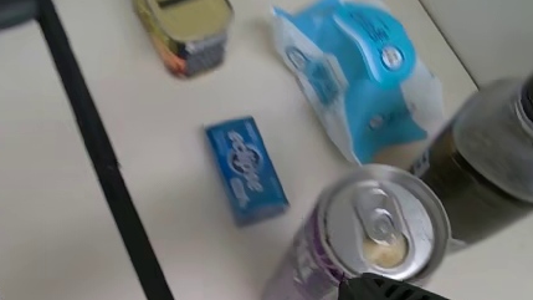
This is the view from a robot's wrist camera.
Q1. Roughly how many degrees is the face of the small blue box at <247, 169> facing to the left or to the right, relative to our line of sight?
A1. To the right by 6°.

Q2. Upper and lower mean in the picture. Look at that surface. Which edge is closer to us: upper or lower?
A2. The lower edge.

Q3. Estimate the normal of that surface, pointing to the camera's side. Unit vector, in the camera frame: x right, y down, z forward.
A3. (0.13, -0.51, -0.85)

